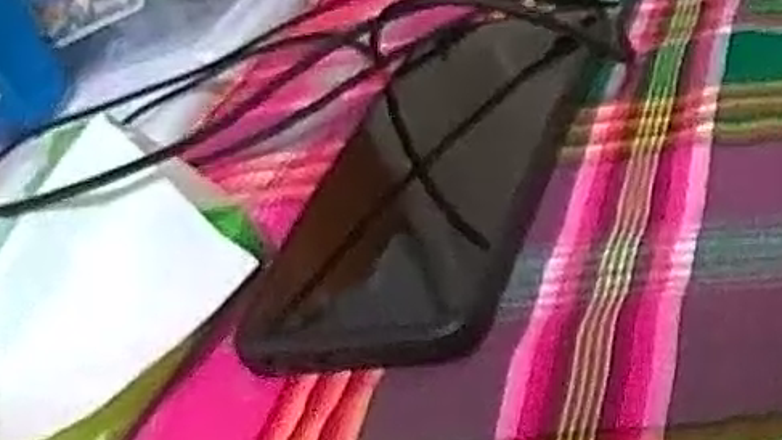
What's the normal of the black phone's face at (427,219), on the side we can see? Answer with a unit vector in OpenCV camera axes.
x=-0.34, y=-0.78, z=-0.52
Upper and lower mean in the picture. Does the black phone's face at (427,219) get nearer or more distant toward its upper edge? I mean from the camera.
More distant
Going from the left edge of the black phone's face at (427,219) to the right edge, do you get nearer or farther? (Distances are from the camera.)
Nearer
